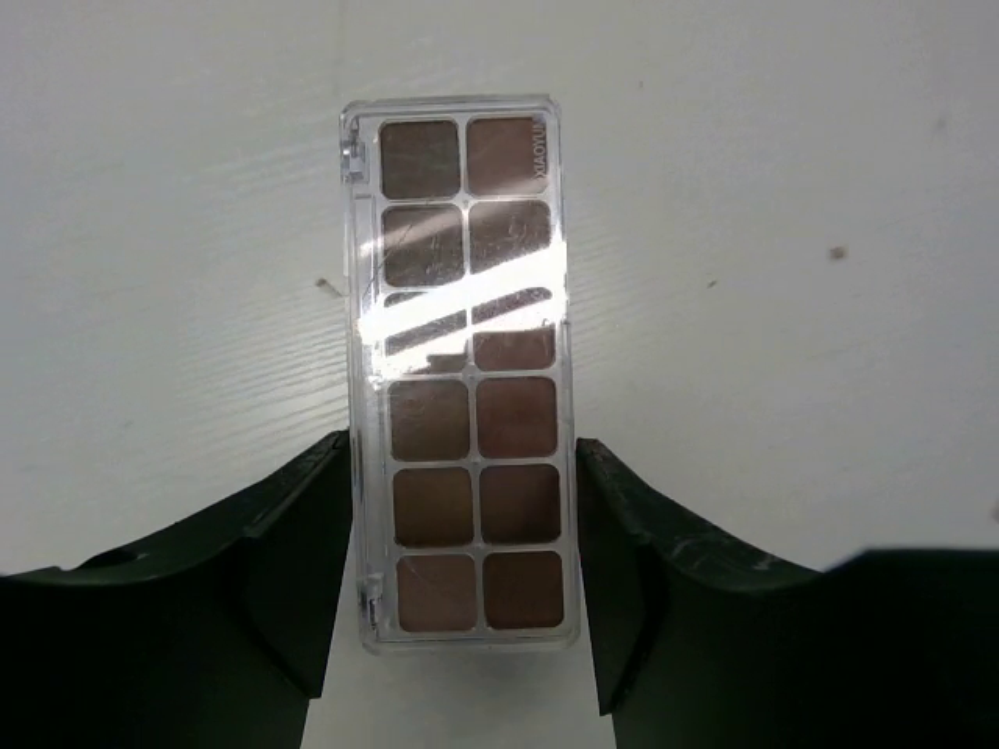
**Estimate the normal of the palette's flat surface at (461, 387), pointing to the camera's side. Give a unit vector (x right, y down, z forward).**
[0.00, 0.01, -1.00]

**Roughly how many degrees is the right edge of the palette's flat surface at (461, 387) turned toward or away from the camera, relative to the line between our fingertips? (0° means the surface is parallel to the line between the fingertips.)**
Toward by 1 deg.

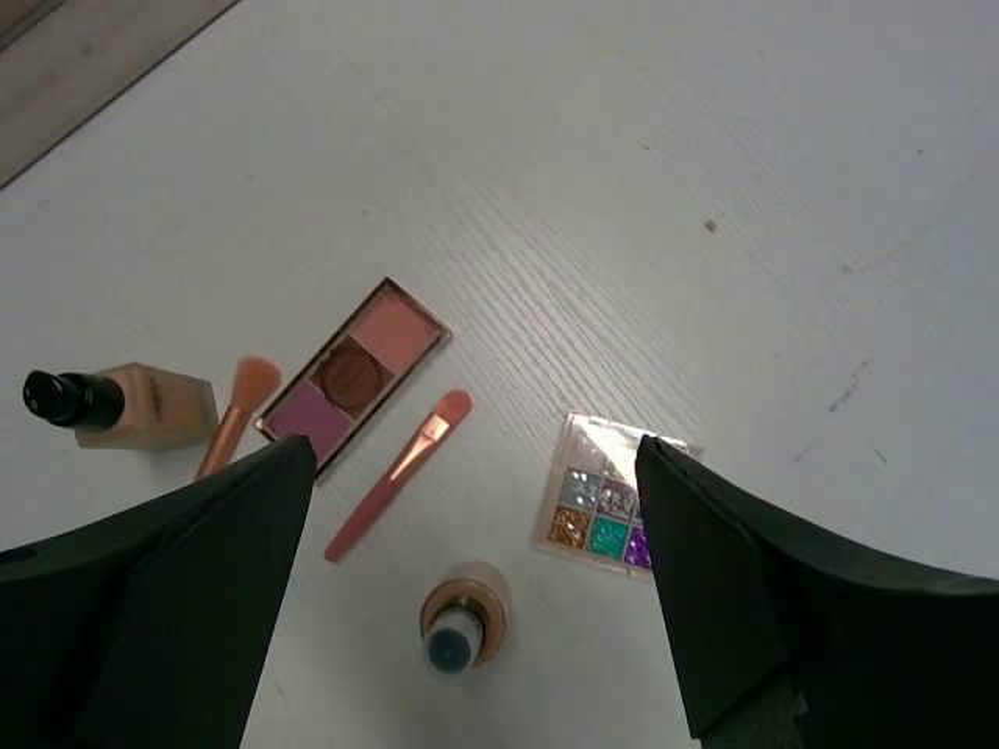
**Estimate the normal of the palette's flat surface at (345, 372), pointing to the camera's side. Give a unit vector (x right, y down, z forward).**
[-0.08, -0.17, -0.98]

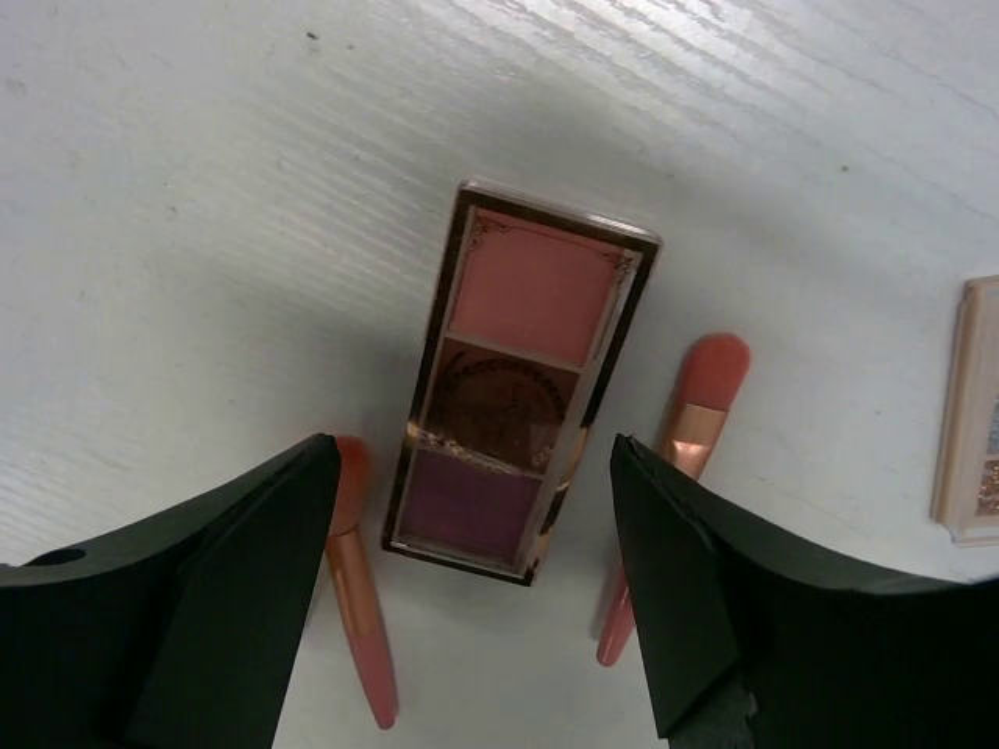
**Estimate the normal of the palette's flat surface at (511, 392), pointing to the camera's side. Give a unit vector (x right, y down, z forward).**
[-0.06, 0.42, -0.91]

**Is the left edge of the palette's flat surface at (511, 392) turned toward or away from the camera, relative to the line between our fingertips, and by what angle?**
Away by 3 deg.

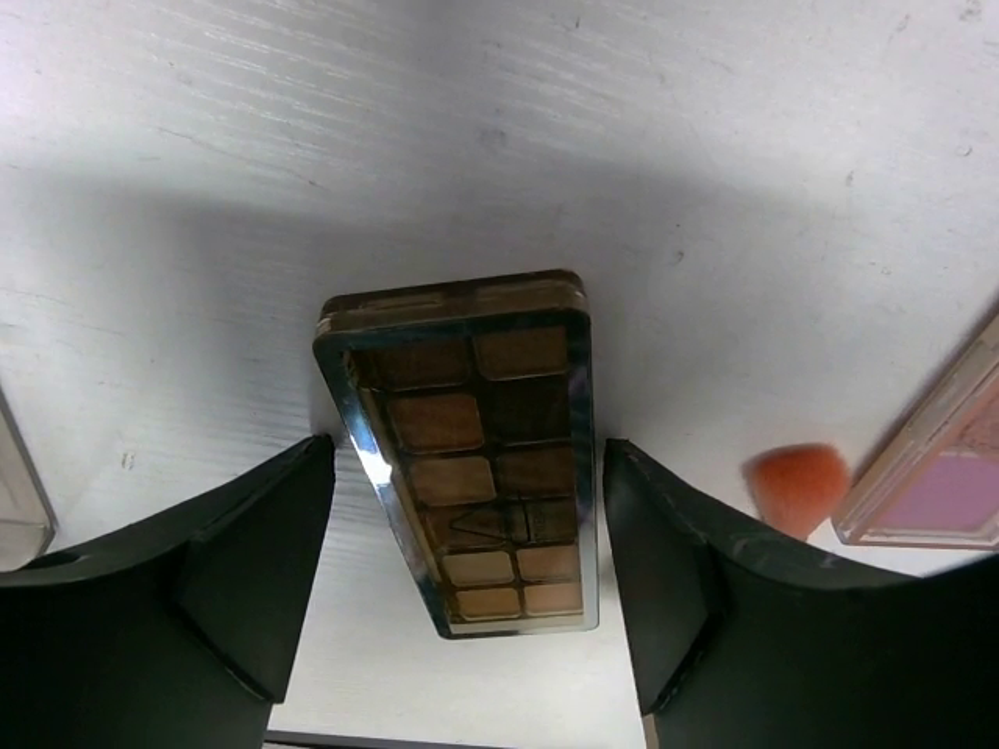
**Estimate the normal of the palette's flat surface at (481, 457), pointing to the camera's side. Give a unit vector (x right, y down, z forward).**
[0.01, 0.65, -0.76]

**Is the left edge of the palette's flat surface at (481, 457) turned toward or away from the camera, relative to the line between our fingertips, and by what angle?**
0 deg.

